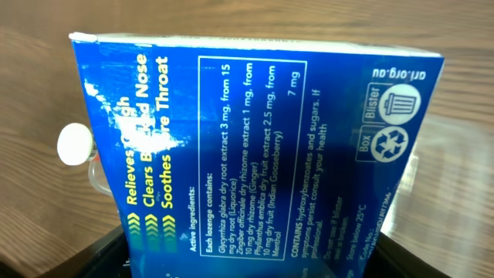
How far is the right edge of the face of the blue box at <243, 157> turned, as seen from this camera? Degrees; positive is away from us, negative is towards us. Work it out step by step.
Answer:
Normal (right, down, forward): x=-0.03, y=0.33, z=-0.94
Result: -2
